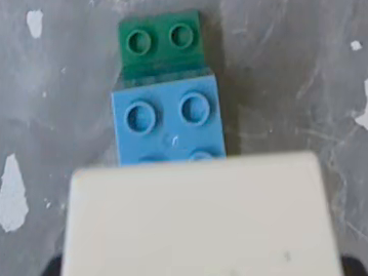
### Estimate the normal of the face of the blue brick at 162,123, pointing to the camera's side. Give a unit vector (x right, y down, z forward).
(0.06, 0.30, -0.95)

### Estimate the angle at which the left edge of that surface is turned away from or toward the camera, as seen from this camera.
2 degrees toward

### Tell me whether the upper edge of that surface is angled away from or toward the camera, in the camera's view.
Toward

